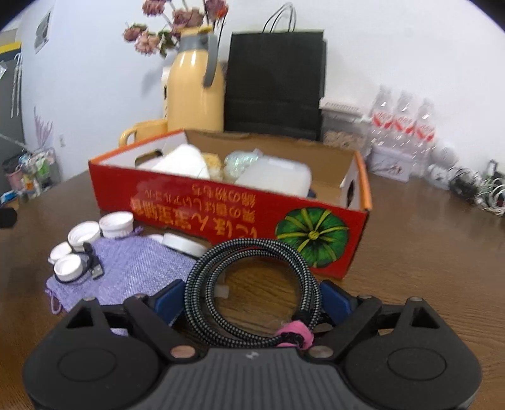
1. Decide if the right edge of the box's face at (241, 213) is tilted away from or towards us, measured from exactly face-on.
Towards
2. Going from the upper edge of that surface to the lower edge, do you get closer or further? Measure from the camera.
Further
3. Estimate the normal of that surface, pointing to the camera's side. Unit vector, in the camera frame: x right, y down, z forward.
(-0.36, 0.45, -0.82)
